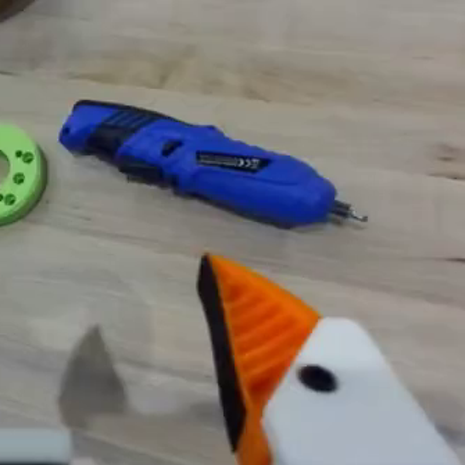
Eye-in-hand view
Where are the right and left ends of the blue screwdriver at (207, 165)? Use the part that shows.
(365, 222) and (66, 114)
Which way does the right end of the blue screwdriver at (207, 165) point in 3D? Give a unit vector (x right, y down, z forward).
x=0.92, y=0.39, z=-0.05
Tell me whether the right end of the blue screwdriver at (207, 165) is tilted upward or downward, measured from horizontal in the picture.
downward
